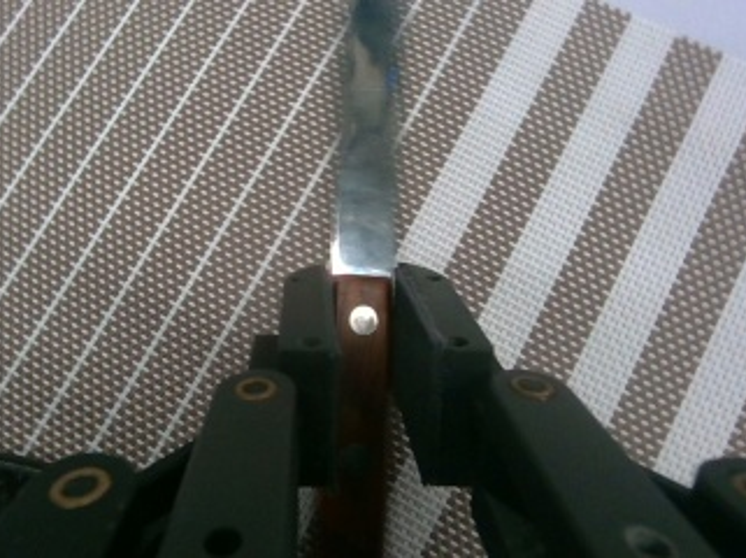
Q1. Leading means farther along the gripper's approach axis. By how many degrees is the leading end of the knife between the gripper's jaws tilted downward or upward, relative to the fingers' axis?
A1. 61 deg up.

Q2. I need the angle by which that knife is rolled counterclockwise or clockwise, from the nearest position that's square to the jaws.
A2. 3 deg CW.

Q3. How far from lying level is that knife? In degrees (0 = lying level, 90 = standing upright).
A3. 1 deg.

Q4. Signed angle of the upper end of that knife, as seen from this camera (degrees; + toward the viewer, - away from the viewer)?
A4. -15

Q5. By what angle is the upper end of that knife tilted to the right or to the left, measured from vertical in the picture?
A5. 1 deg right.

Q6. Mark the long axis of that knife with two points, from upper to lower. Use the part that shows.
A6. (372, 0) and (359, 557)

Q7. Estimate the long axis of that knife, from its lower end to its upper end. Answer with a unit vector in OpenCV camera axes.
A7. x=0.02, y=-0.98, z=0.20

